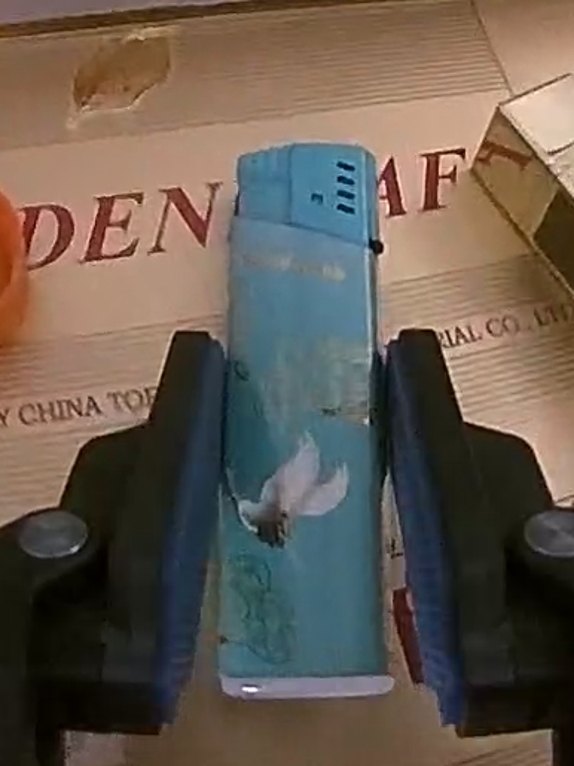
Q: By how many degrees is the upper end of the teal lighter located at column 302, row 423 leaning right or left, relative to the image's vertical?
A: 0°.
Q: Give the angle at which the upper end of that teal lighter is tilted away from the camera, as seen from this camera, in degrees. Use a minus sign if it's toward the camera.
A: 19
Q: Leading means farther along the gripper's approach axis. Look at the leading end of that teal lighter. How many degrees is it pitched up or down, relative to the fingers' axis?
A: 39° up.
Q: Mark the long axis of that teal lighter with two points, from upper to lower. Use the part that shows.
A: column 301, row 144 and column 302, row 698
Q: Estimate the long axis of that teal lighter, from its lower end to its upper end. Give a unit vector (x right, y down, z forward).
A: x=0.01, y=-0.94, z=0.34
